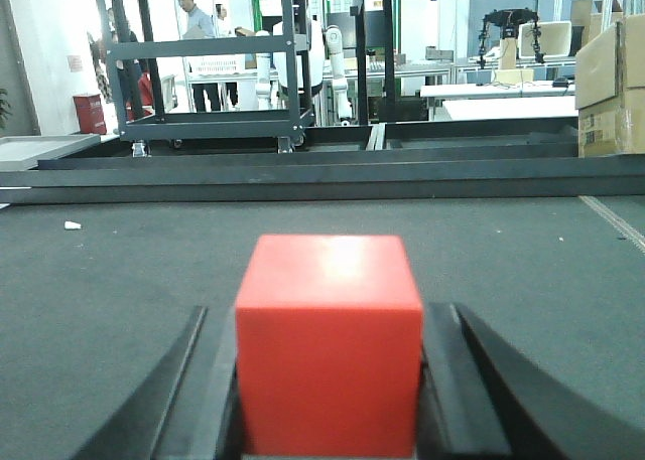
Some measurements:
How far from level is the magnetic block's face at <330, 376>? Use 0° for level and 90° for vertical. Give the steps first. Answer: Normal (right, down, forward): [0.00, 0.43, -0.90]
Up: [-0.06, -0.92, -0.39]
Result: 88 degrees
